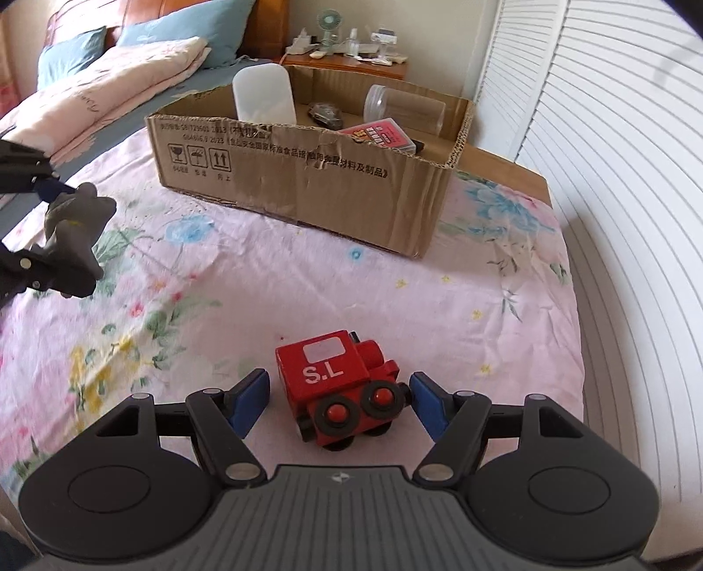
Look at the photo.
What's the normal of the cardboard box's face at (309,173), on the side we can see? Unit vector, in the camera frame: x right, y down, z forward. (-0.35, 0.67, -0.65)
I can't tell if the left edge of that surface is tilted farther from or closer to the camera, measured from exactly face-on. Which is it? Farther from the camera.
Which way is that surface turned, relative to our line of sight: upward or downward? Downward.
